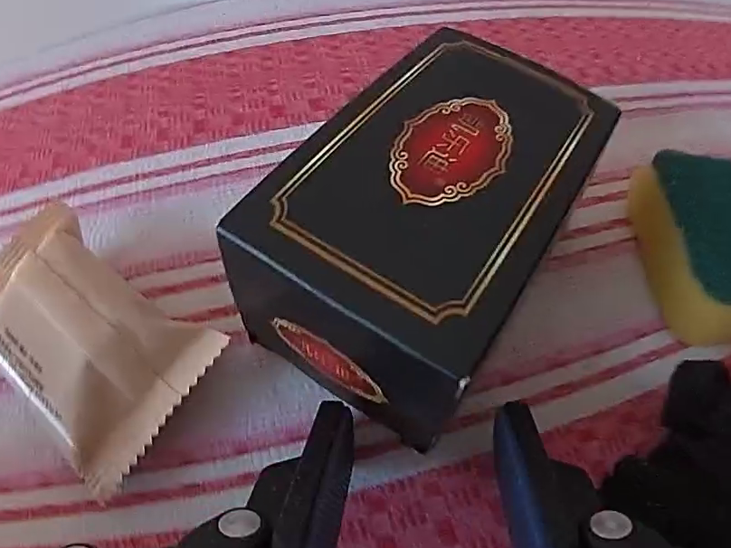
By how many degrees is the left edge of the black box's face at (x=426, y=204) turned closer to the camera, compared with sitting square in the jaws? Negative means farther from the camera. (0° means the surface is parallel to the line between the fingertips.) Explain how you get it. Normal (right, down, forward): [-0.01, -0.49, -0.87]
Line between the fingertips: [1.00, 0.01, -0.08]
Result: 3
